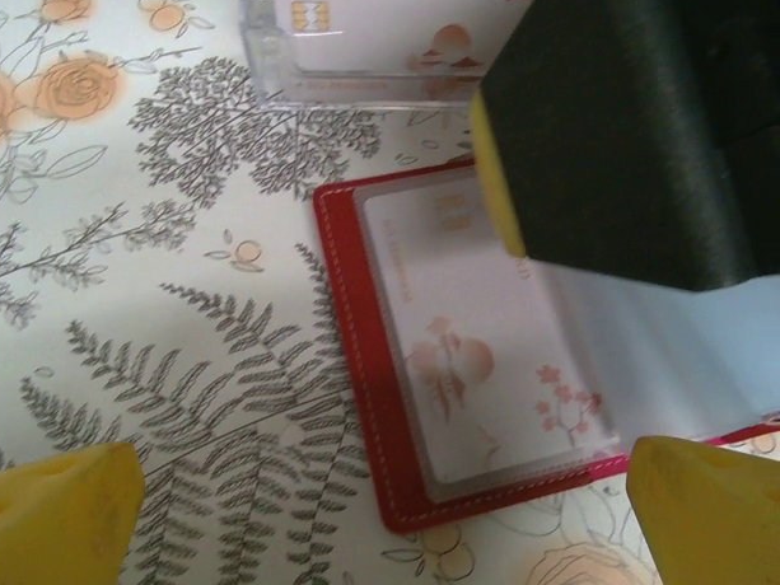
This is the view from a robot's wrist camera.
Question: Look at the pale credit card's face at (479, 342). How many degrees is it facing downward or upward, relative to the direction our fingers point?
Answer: 45° up

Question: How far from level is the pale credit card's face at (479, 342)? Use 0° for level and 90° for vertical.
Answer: 1°

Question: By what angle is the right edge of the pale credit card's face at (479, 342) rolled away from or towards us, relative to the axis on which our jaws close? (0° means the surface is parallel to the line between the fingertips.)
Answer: 3° away

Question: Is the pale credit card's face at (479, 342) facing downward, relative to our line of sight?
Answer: no

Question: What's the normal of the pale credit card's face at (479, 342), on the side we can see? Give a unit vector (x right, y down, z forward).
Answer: x=0.06, y=-0.30, z=-0.95

